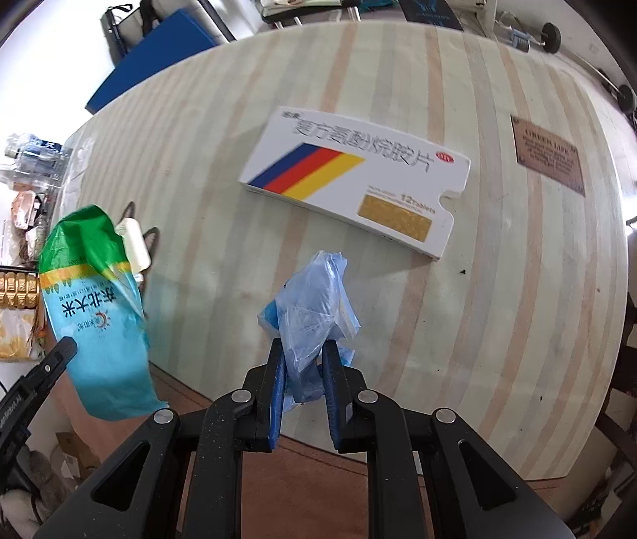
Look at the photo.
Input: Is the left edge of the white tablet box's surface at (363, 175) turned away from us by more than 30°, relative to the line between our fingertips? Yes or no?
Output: No.
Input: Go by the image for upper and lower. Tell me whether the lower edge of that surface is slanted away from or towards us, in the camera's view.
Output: Towards us.
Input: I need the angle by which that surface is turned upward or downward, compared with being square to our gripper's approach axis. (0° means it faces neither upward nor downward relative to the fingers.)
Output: Upward by 19°.
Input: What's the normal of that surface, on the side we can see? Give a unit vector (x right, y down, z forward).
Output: [-0.25, -0.12, -0.96]
